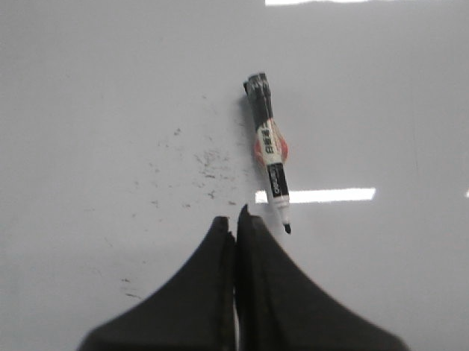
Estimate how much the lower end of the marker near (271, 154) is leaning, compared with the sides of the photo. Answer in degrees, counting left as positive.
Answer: -12
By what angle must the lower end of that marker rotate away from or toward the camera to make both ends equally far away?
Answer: turn it 7 deg away from the camera
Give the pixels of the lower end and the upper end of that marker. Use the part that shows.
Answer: (288, 233) and (254, 74)
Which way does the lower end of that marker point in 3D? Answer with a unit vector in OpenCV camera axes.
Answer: (0.19, 0.98, -0.08)
